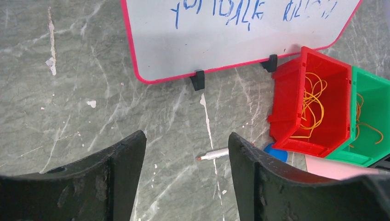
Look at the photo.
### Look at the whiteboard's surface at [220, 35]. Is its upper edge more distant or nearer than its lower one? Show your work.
Normal (right, down, forward): (0.39, 0.67, -0.63)
Result: nearer

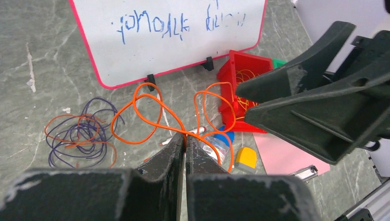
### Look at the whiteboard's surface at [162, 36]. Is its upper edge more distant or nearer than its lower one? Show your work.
Normal (right, down, forward): (0.52, 0.52, -0.68)
Result: nearer

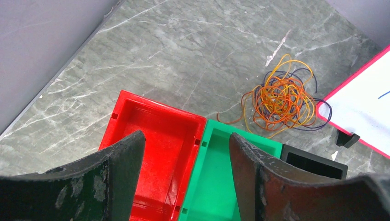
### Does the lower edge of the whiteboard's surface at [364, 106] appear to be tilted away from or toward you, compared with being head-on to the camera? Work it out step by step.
Normal (right, down, forward): (-0.24, 0.59, -0.77)
Result: away

